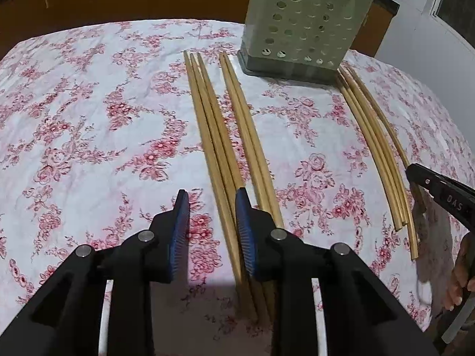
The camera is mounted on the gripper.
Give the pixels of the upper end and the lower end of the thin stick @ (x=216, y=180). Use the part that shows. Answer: (x=185, y=51) and (x=248, y=308)
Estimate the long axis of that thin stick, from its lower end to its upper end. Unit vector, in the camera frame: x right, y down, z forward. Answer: [-0.26, -0.87, 0.41]
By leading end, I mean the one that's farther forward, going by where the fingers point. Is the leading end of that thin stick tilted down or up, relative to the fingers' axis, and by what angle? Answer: Up by 38°
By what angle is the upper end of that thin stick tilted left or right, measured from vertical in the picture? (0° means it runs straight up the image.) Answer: Left by 14°
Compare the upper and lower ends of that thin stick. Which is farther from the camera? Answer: Upper
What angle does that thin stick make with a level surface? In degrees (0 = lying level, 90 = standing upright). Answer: 0°
